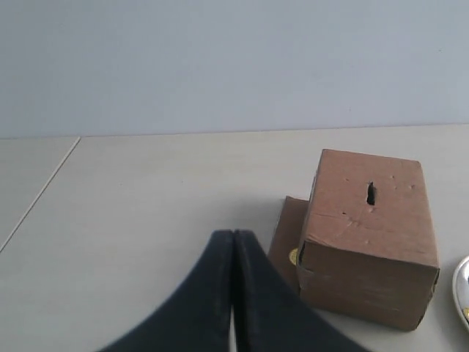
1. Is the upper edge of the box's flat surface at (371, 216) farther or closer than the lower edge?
Farther
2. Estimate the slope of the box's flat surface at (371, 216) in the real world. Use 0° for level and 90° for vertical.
0°
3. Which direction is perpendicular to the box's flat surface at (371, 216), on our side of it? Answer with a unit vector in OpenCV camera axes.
[-0.05, -0.80, -0.60]
